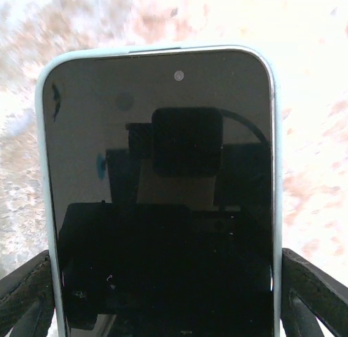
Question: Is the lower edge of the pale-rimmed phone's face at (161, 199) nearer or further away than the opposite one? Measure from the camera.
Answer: Further away.

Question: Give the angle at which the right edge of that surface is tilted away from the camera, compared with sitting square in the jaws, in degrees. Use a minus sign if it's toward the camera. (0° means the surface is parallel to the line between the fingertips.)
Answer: -1

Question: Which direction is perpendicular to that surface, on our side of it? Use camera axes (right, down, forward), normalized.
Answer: [0.02, 0.09, -1.00]

